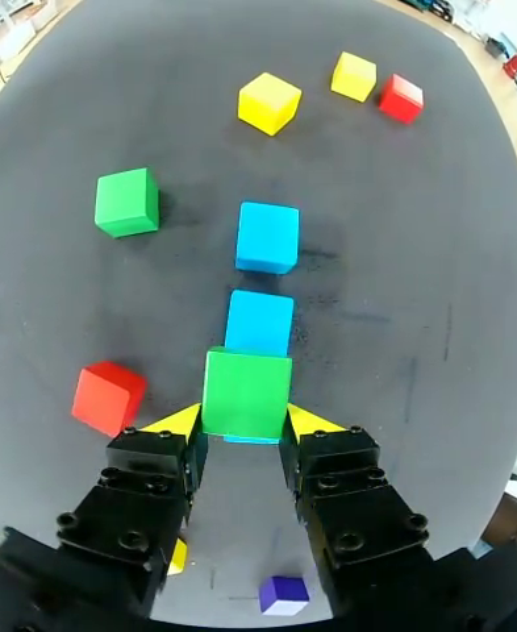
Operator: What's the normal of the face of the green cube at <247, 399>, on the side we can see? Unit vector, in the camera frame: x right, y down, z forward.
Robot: [0.04, -0.11, -0.99]
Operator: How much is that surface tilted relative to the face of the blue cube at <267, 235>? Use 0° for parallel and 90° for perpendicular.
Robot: 7°
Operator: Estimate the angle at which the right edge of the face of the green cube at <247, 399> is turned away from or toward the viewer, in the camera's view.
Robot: 0°
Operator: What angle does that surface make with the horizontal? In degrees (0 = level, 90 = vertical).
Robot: 5°
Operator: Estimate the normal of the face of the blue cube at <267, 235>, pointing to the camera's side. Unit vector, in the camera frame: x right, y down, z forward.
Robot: [0.05, 0.02, -1.00]
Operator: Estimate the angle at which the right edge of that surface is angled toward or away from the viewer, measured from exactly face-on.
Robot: 5° away
